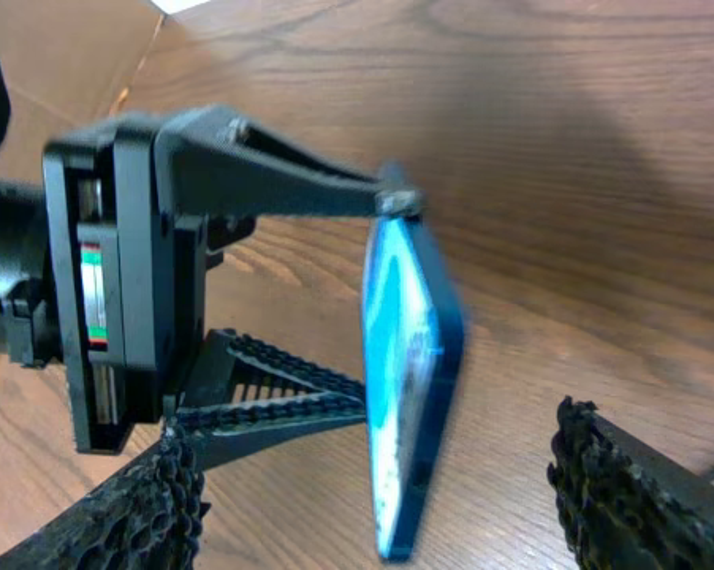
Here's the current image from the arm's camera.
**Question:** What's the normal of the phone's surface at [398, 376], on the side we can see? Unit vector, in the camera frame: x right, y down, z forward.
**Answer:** [-0.99, -0.09, -0.12]

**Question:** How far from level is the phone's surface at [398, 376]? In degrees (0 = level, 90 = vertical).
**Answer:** 46°.

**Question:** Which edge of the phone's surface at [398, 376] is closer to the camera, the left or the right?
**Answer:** The right edge.

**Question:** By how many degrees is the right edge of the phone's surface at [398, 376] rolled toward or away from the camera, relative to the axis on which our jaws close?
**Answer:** Toward the camera by 81°.

